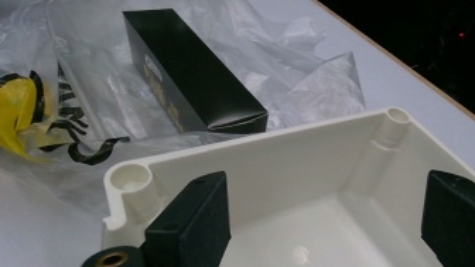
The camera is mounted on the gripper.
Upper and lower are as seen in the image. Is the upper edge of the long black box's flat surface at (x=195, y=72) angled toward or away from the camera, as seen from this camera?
away
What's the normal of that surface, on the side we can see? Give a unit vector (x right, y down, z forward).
(0.05, -0.74, -0.67)
